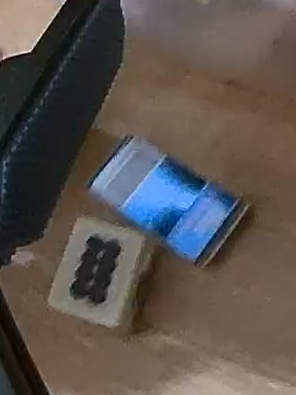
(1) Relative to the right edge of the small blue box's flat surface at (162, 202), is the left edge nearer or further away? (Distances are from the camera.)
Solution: Further away.
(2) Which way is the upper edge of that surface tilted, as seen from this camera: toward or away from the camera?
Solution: Away from the camera.
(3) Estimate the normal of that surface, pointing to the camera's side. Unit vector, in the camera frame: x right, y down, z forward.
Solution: (-0.32, -0.33, -0.89)
